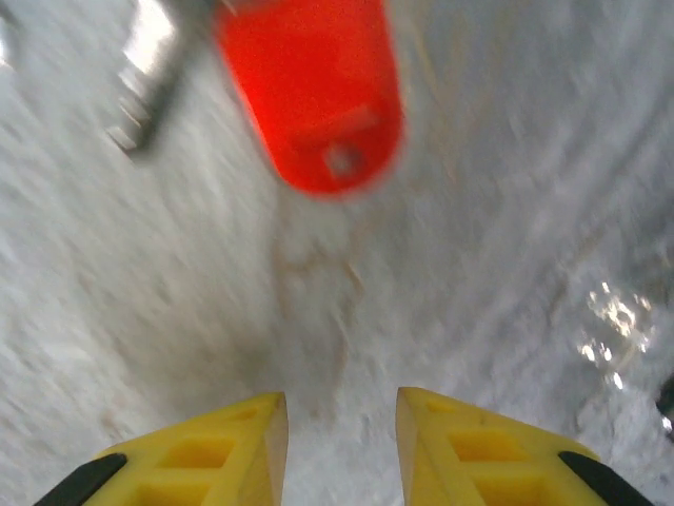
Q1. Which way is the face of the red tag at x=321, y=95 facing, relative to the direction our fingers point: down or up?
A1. down

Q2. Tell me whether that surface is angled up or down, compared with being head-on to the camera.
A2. down

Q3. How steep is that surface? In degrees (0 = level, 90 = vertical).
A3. 1 deg

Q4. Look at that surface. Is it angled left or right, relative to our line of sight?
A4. right

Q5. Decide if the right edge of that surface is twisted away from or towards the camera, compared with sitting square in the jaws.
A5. away from the camera

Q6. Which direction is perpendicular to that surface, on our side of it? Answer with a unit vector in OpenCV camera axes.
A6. x=0.35, y=0.56, z=-0.75

